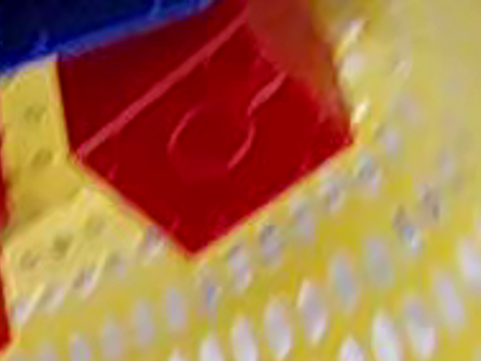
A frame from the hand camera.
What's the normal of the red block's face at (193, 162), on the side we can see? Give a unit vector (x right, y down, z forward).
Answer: (0.24, 0.69, -0.68)
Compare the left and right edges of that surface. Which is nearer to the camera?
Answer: the left edge
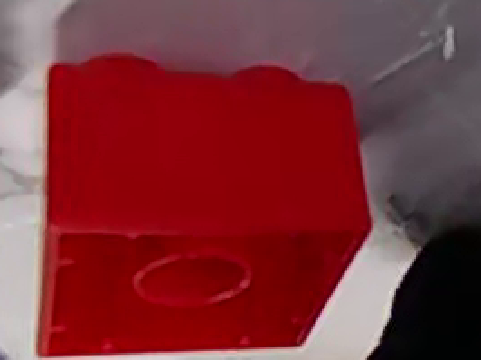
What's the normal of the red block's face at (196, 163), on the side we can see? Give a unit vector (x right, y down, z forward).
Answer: (0.18, -0.57, -0.81)
